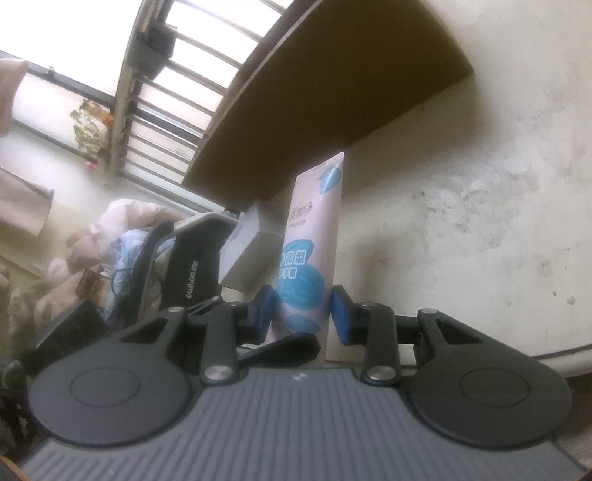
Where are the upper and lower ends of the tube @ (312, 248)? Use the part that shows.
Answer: (325, 150) and (297, 346)
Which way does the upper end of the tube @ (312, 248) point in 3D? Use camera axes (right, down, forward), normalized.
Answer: [0.15, -0.93, 0.33]
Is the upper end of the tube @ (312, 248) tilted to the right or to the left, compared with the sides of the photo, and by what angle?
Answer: right by 8°
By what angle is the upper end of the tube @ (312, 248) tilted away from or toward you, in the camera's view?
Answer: away by 21°
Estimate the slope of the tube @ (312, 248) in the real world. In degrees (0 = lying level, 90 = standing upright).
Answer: 3°
